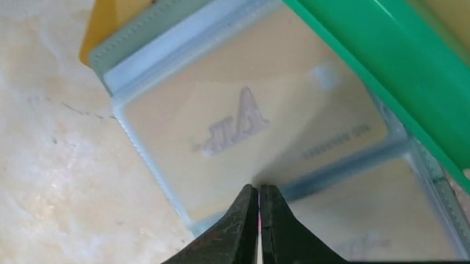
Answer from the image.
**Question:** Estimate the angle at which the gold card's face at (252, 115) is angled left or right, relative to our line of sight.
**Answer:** left by 17 degrees

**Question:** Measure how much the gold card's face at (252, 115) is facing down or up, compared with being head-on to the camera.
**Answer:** down by 14 degrees

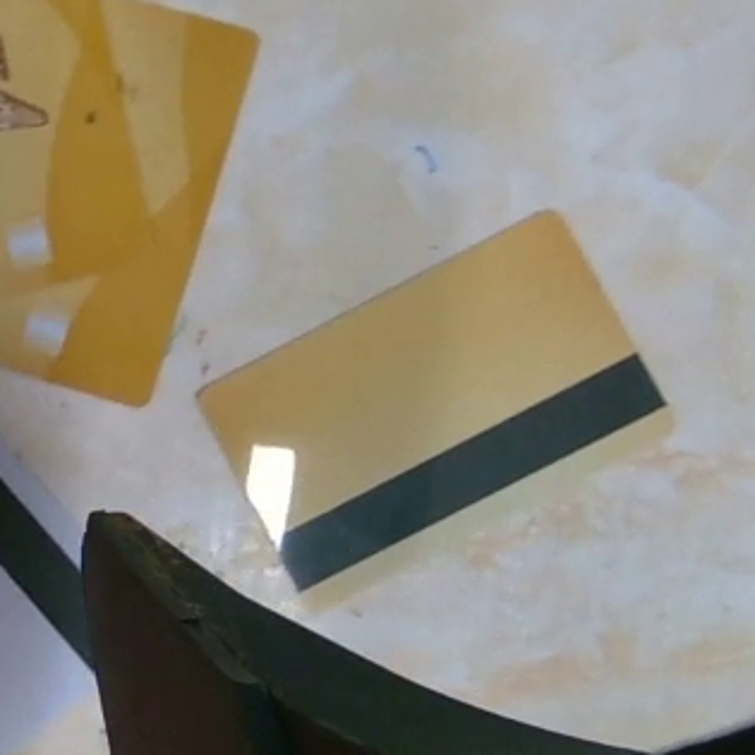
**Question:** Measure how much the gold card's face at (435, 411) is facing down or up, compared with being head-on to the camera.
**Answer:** down by 1 degree

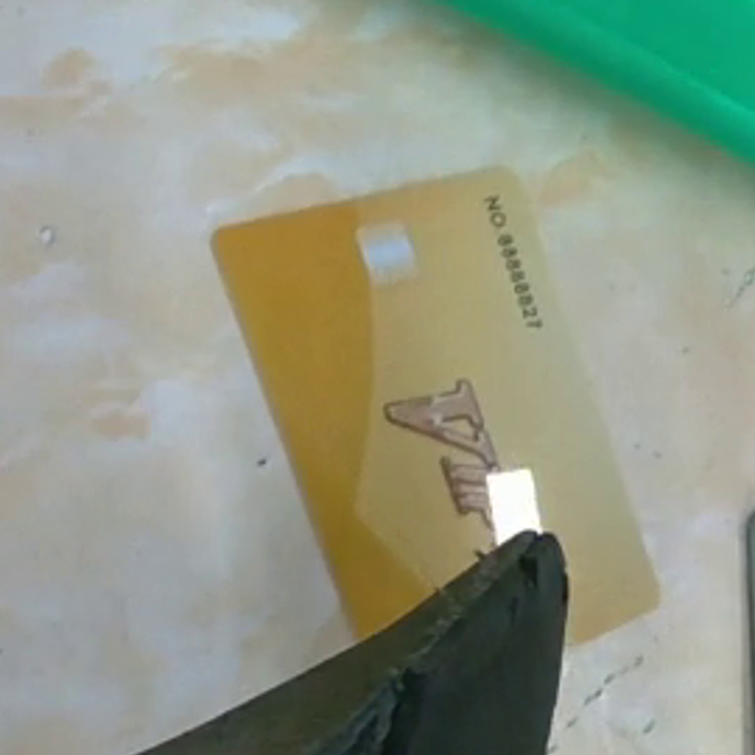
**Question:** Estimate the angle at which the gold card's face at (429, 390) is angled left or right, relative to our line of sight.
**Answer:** right by 18 degrees

